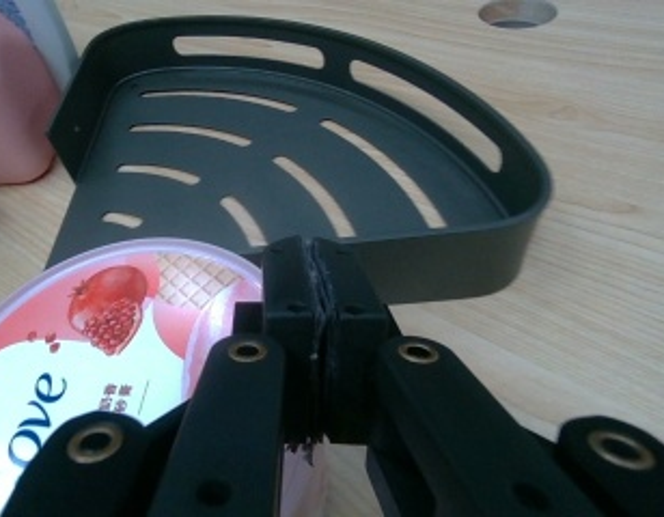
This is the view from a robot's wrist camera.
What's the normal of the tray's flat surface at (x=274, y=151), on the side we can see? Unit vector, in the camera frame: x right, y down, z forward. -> (-0.05, -0.63, -0.78)
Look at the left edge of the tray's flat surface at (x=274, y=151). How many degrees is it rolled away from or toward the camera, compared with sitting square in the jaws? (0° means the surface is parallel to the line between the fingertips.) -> 10° away
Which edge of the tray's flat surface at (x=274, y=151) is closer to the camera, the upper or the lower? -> Lower
